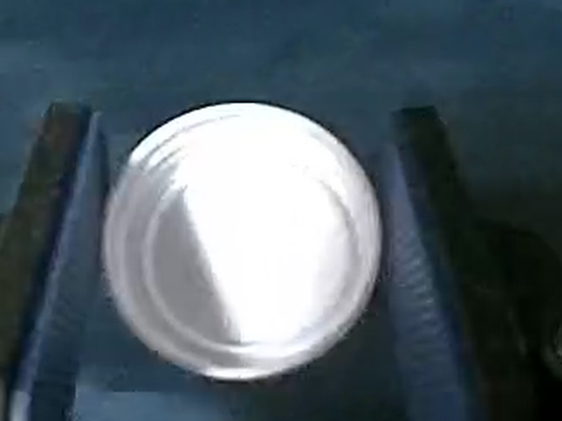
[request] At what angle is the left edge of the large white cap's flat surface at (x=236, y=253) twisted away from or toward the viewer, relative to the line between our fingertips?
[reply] 6 degrees away
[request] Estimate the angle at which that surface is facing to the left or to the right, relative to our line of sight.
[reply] 6 degrees left
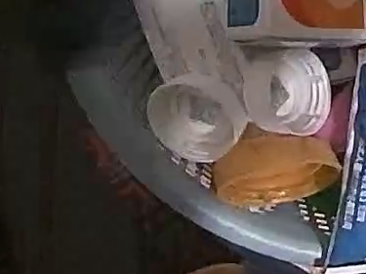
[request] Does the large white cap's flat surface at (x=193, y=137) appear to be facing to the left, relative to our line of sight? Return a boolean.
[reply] true
